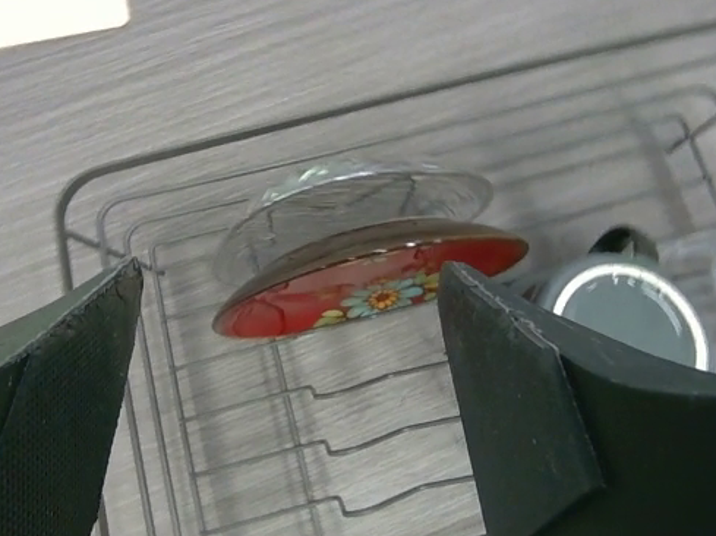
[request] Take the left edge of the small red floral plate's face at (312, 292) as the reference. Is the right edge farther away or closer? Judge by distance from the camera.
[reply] farther away
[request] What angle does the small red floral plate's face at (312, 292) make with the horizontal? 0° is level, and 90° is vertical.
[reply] 83°
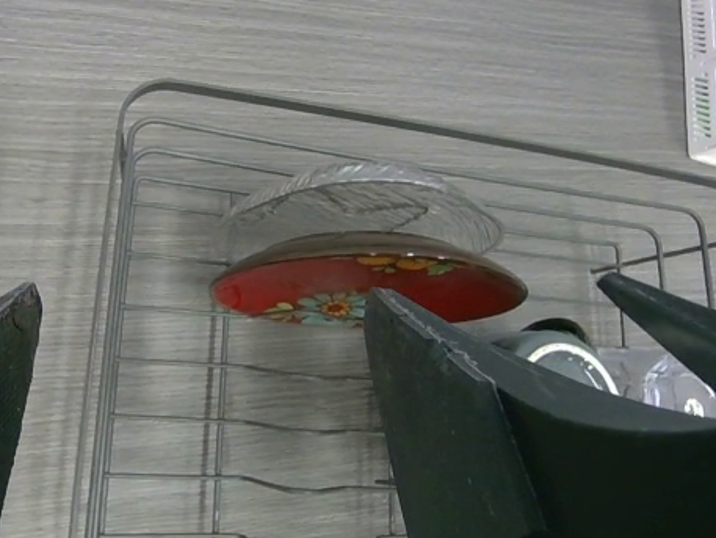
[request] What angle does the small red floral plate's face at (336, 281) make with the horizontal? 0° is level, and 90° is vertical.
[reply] 82°
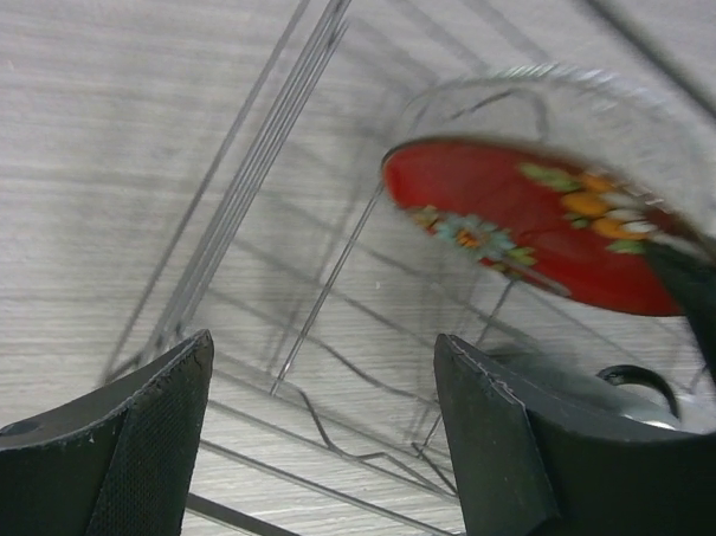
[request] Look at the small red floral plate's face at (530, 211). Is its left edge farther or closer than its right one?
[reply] farther
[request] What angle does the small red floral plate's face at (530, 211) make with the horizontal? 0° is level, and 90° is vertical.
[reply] 81°
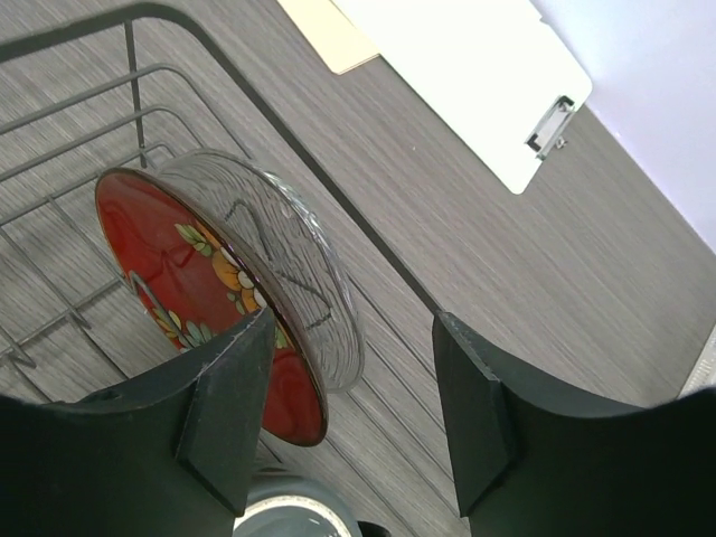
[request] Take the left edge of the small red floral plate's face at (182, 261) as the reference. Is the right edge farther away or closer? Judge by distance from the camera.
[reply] closer
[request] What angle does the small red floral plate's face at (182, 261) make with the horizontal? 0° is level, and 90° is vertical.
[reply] 82°
